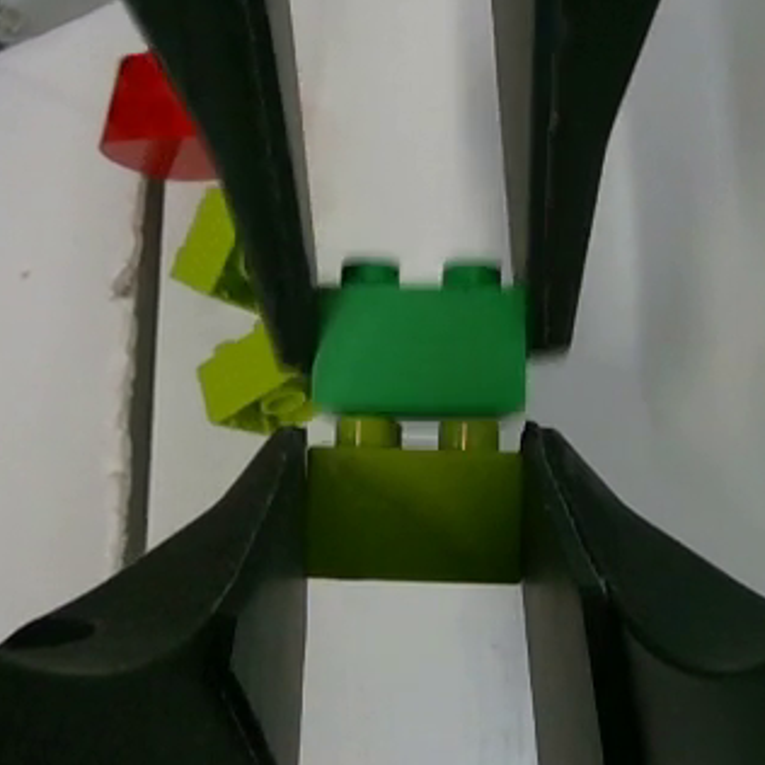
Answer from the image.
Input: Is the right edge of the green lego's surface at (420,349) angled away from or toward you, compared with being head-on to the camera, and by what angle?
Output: Toward by 2°
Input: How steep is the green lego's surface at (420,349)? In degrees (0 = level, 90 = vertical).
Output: 27°
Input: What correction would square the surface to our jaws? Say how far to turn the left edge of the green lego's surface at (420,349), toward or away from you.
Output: Turn it toward me by 1°
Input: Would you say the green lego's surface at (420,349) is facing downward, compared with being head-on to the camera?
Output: No
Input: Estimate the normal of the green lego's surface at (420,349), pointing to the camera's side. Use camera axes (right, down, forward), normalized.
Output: x=-0.07, y=-0.12, z=-0.99
